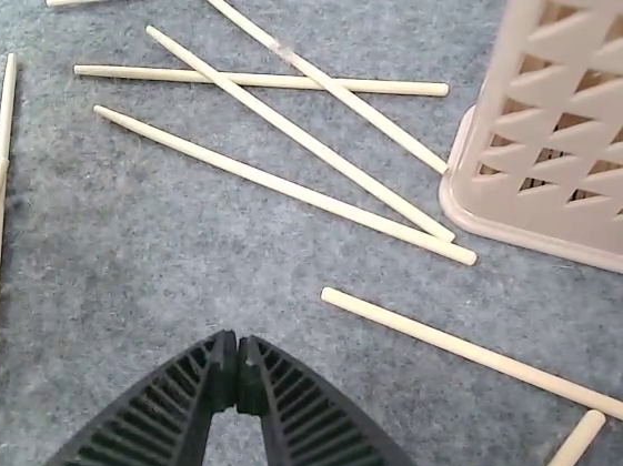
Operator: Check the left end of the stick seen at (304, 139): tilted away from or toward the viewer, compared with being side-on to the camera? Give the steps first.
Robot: Ends: left (146, 29); right (451, 240)
Axis, right to left (right, down, forward): x=-0.73, y=-0.57, z=0.38
Result: away from the viewer
